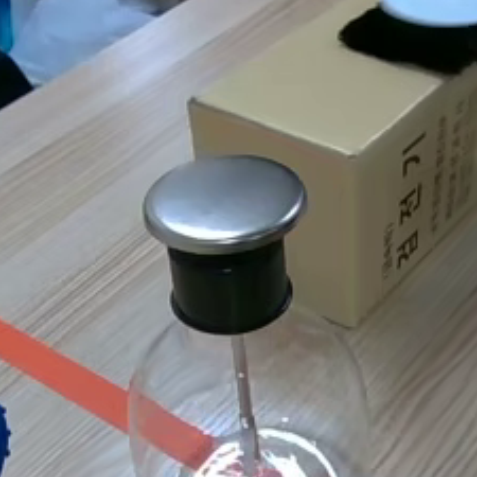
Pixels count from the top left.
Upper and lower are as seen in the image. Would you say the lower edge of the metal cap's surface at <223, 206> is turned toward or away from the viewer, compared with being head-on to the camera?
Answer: Toward
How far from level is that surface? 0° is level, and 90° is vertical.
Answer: 1°
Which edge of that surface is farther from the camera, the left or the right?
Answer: Left
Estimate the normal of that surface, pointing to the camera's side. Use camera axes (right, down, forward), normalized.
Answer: x=-0.10, y=-0.80, z=-0.59
